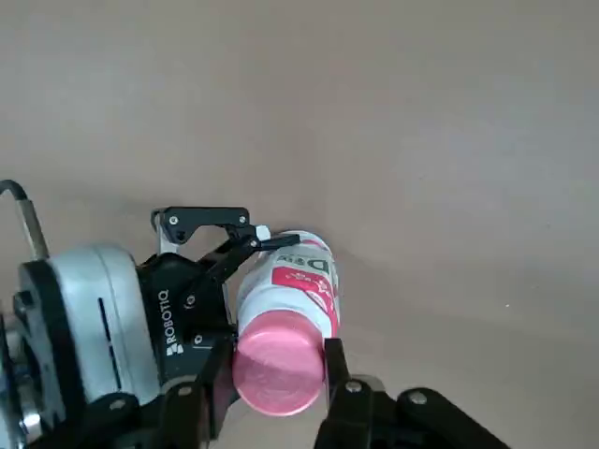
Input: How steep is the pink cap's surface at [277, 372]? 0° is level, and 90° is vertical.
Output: 9°
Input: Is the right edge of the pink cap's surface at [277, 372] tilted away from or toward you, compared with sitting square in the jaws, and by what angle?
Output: 2° away
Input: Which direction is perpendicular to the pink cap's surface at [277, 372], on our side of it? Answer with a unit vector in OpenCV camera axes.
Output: (0.02, -0.03, -1.00)
